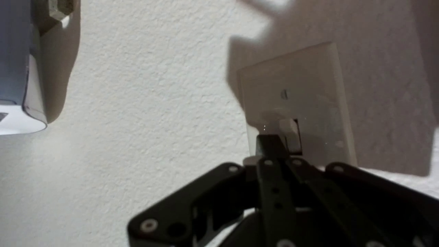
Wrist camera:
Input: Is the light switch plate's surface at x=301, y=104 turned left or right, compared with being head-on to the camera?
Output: left
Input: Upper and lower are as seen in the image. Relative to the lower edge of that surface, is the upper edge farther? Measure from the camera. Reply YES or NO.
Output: YES
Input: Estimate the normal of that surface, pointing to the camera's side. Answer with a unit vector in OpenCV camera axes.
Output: [-0.55, -0.09, -0.83]
